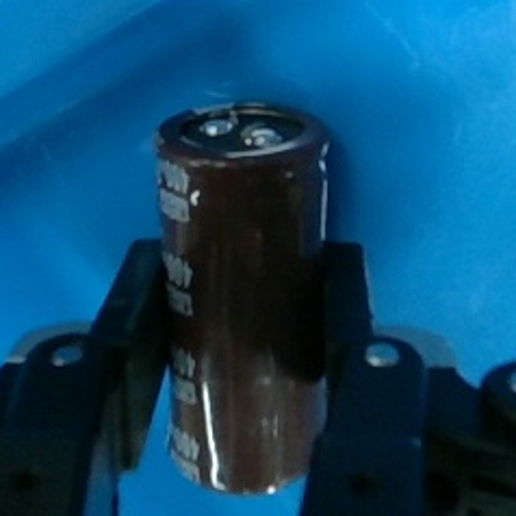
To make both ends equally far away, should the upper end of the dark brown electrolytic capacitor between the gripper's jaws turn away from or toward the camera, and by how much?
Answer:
Turn it away from the camera by 30 deg.
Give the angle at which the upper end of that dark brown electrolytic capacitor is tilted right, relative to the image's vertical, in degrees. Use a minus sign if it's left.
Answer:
-1
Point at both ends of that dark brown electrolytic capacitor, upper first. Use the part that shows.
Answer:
(242, 104) and (250, 493)
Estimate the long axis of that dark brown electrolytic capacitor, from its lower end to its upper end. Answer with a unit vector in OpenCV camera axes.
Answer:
x=-0.02, y=-0.89, z=-0.45
